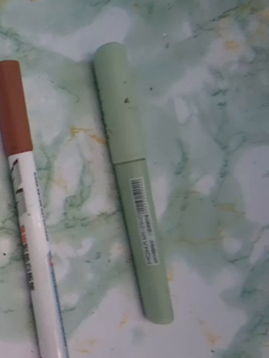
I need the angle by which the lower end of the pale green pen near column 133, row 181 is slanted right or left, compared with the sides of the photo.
right by 11 deg

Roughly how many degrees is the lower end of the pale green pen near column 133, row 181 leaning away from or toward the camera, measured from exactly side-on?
away from the camera by 3 deg

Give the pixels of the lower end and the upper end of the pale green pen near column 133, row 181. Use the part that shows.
column 160, row 323 and column 107, row 43

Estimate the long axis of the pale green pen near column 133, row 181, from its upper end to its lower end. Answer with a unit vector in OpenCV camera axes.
(0.17, 0.98, 0.05)

